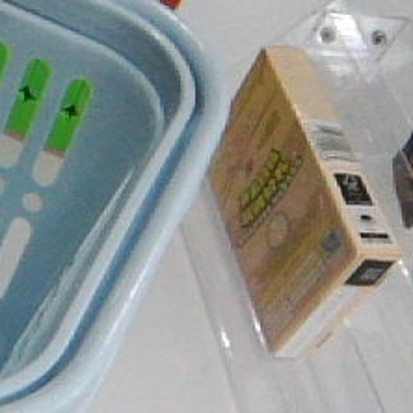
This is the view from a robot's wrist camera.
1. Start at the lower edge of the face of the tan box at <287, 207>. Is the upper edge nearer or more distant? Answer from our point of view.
more distant
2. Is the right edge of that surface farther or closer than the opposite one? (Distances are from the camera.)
closer
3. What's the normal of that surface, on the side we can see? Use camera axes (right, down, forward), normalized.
(-0.88, -0.08, -0.47)
